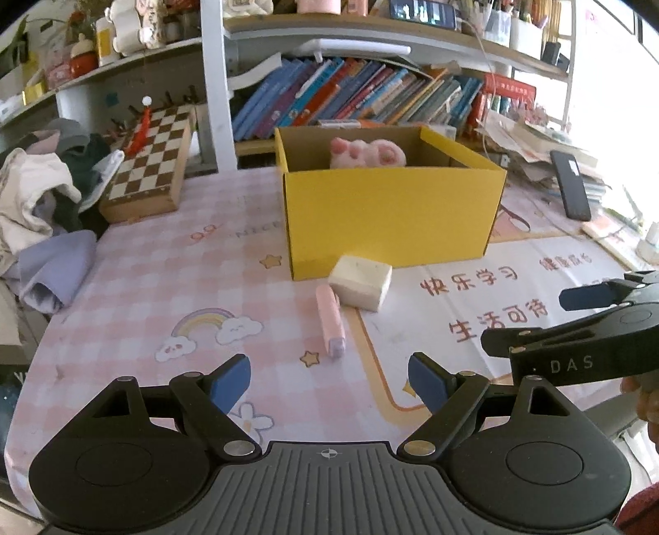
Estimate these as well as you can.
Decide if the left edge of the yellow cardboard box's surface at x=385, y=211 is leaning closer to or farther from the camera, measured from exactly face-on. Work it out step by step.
Normal (right, down, forward): [0.20, 0.61, -0.77]
Result: closer
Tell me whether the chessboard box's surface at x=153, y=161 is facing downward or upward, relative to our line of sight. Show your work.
Normal (right, down, forward): [0.08, -0.46, -0.88]
Result: up
